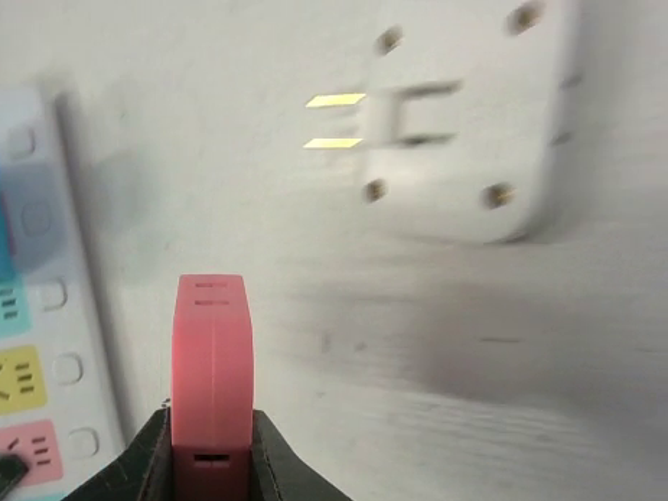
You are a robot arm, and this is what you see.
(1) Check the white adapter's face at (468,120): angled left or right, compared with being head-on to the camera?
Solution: left
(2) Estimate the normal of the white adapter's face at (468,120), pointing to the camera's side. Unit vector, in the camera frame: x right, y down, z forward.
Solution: x=-0.61, y=0.06, z=-0.79
